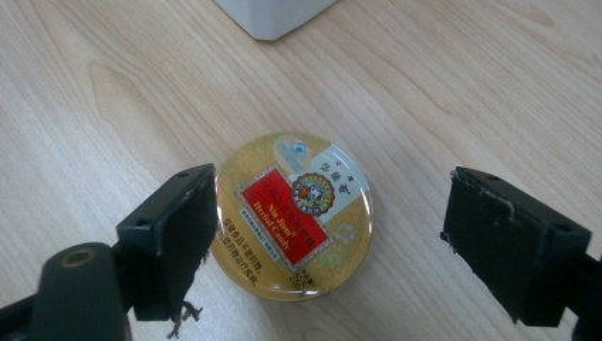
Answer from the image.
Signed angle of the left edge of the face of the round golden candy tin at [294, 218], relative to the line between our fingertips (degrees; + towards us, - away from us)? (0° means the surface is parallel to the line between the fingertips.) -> 3
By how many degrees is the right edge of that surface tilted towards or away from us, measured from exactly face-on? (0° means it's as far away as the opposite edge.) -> Away by 2°
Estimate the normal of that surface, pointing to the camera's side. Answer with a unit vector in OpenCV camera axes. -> (0.05, -0.26, -0.96)
